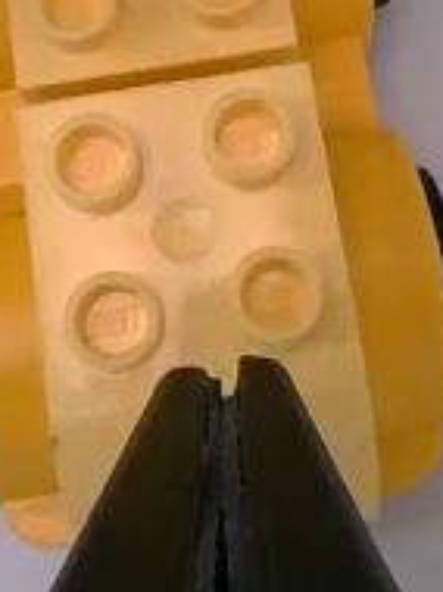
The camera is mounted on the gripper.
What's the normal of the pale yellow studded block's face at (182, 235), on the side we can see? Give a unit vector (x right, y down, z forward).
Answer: x=-0.07, y=-0.08, z=-0.99
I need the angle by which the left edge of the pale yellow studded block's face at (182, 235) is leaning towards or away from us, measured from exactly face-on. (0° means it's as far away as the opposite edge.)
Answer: 6 degrees away from us
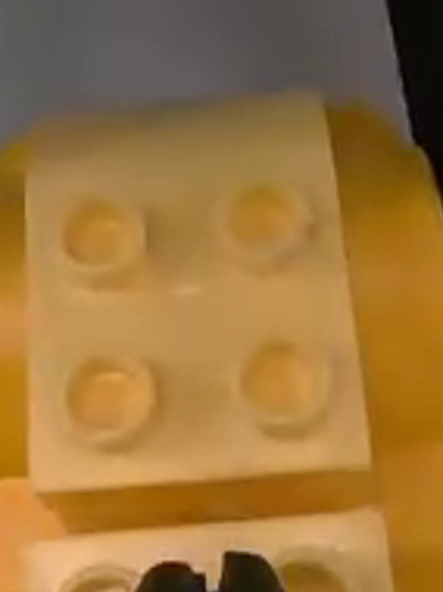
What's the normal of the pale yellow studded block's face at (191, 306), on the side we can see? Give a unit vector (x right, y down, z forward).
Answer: x=-0.07, y=-0.35, z=-0.93
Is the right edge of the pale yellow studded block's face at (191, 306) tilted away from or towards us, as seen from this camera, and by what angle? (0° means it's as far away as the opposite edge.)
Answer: 6 degrees towards us
